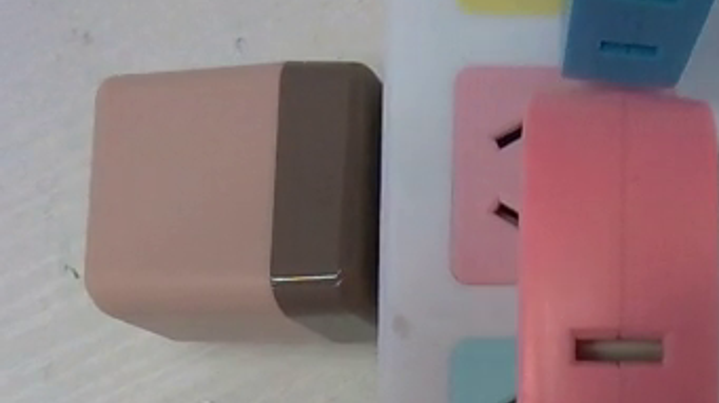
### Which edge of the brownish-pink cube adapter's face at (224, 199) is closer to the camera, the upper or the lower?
the lower edge

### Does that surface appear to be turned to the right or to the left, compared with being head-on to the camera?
to the left

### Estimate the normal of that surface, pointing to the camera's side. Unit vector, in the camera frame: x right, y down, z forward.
(-0.44, -0.31, -0.84)

